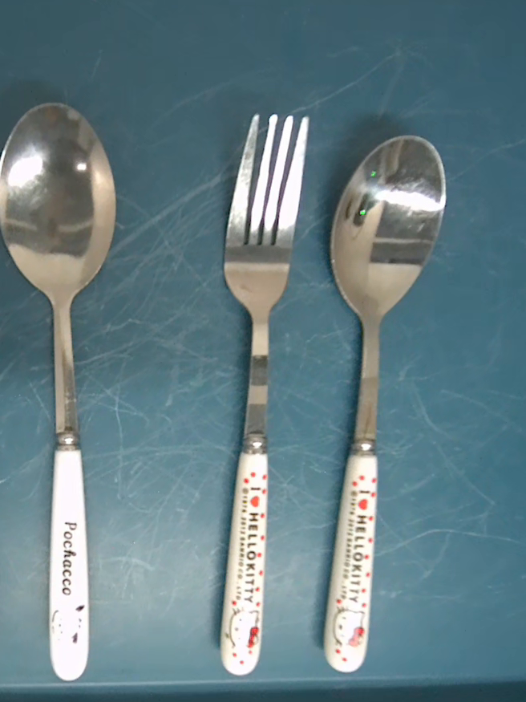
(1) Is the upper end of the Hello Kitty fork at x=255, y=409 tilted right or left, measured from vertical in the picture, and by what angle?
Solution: Right by 3°
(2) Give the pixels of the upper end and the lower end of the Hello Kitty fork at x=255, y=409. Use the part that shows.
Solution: x=268, y=114 and x=242, y=676
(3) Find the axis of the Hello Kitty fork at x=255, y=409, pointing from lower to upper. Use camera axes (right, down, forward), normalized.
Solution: [0.03, -1.00, 0.04]
